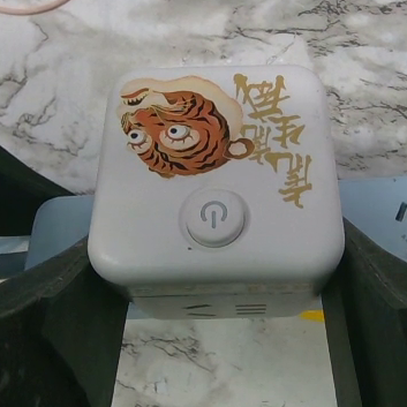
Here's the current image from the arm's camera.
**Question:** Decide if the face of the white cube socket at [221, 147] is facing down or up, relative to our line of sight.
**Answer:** up

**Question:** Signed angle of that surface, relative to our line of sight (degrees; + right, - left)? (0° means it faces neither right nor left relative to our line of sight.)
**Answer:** -4

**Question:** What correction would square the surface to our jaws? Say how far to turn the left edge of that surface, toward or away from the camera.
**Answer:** turn it away from the camera by 1°

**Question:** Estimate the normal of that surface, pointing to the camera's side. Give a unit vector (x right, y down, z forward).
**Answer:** (-0.09, -0.39, -0.92)

